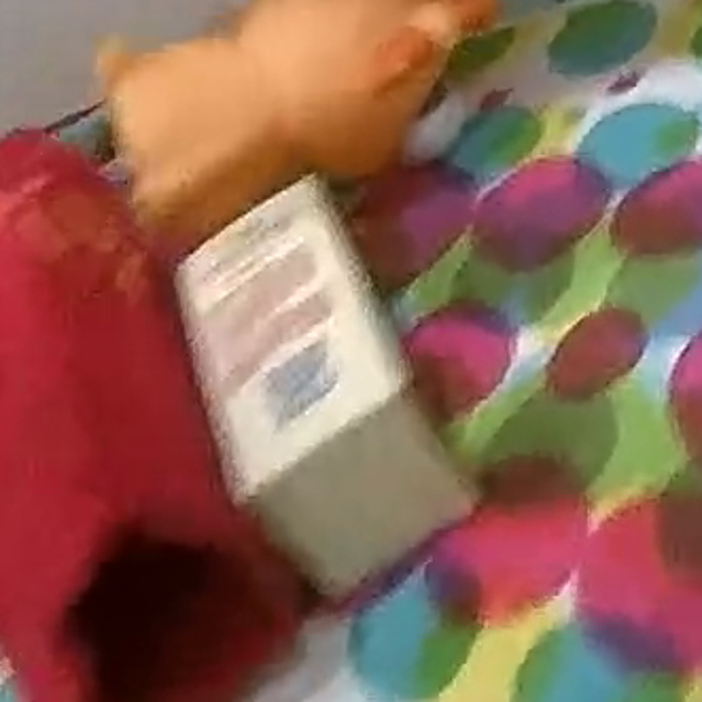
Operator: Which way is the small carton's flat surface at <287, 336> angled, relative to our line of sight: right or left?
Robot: left
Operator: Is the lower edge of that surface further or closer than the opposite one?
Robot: closer
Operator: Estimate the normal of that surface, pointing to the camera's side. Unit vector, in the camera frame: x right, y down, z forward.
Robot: [-0.45, -0.64, -0.63]
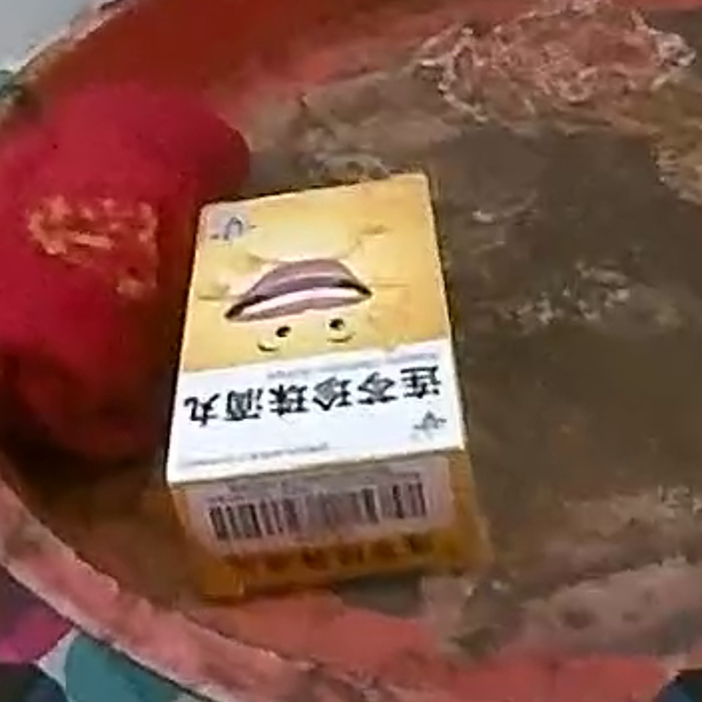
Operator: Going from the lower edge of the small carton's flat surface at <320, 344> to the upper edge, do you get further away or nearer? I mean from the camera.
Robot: further away
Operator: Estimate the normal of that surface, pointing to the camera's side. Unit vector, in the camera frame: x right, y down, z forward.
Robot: [-0.15, -0.76, -0.63]
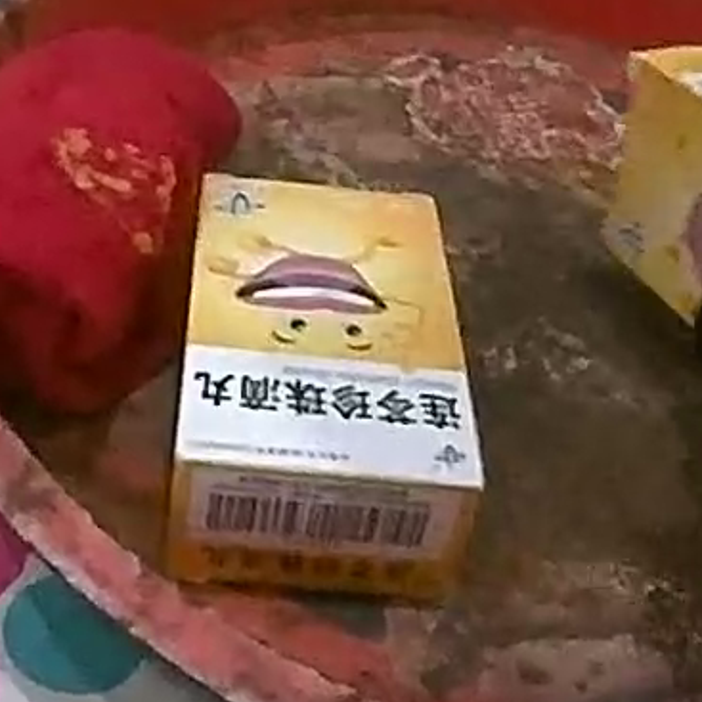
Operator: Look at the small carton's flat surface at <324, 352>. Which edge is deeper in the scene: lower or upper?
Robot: upper
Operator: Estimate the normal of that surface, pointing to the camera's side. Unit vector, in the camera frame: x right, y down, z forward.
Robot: [0.17, -0.75, -0.63]
